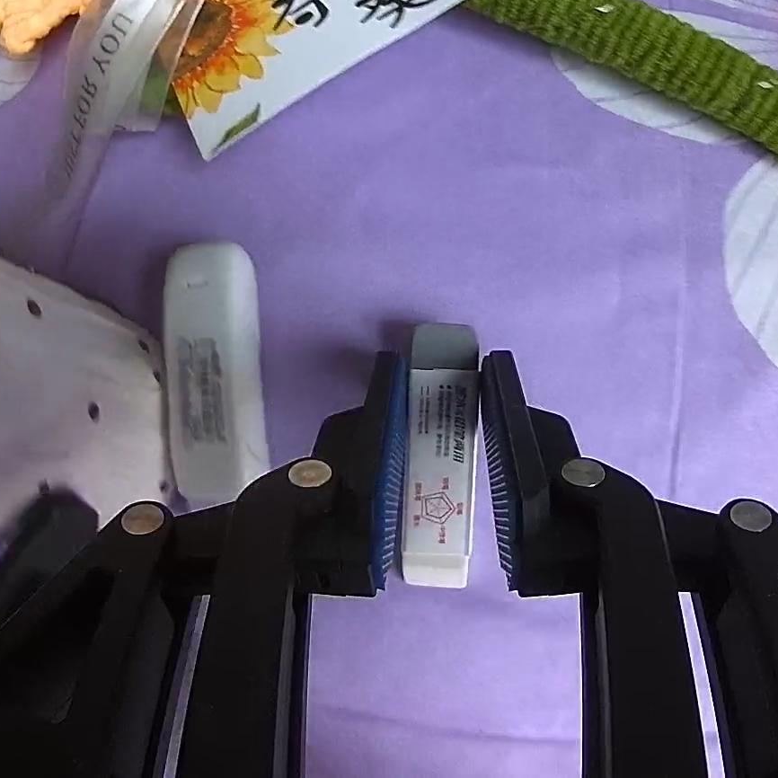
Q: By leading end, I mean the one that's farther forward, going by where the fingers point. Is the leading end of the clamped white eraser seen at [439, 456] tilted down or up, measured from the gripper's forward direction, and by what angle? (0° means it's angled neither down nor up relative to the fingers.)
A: 53° up.
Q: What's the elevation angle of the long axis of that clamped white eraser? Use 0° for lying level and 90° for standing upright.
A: 1°.
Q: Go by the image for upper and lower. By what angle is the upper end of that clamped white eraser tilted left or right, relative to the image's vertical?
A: 3° right.
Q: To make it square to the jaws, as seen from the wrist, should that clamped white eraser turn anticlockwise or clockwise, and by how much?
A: Turn it 4° anticlockwise.
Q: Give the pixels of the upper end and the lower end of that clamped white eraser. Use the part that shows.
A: [446, 323] and [432, 587]
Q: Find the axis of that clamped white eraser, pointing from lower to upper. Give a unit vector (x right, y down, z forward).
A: x=0.08, y=-0.99, z=0.09
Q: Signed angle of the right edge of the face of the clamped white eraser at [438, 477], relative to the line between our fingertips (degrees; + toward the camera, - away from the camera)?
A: 3
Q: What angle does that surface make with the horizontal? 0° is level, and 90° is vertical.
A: 5°.
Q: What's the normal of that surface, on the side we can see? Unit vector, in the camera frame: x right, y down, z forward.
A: x=-0.14, y=-0.10, z=-0.99
